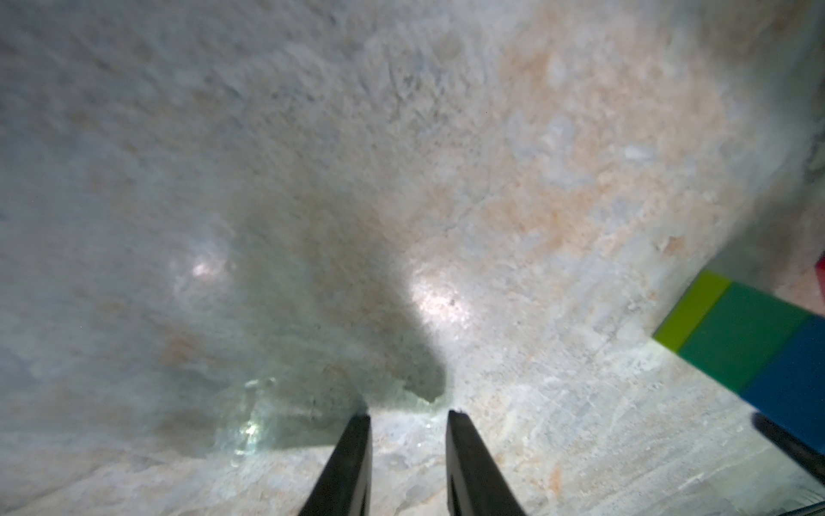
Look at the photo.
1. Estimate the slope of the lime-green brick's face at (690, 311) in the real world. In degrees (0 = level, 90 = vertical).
62 degrees
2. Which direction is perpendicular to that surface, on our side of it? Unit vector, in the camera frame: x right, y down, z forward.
[-0.63, -0.09, -0.77]
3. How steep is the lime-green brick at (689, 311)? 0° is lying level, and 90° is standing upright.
2 degrees
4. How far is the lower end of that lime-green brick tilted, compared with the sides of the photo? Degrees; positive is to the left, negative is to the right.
36
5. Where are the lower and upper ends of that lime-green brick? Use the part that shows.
(664, 346) and (717, 274)
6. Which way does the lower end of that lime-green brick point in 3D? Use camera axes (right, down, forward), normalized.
[-0.42, 0.88, 0.23]
